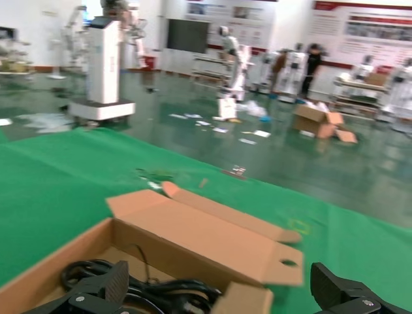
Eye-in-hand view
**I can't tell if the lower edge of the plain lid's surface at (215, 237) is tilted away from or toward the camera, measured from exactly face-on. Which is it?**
toward

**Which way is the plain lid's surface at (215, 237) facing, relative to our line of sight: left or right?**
right

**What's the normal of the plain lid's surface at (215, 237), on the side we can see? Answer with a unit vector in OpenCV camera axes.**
(0.28, -0.96, -0.10)

